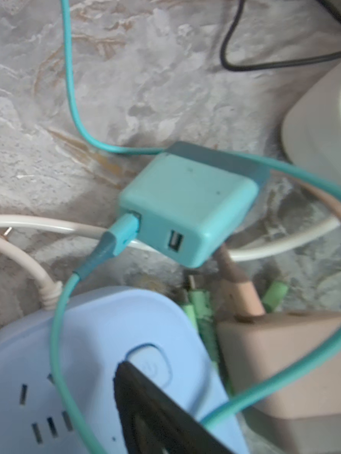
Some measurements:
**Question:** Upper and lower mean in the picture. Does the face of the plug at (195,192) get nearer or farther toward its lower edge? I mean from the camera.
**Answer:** nearer

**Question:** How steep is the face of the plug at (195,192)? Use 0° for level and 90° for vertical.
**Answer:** 29°

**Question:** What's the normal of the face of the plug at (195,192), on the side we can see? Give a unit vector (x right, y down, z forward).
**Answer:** [0.23, -0.55, -0.80]

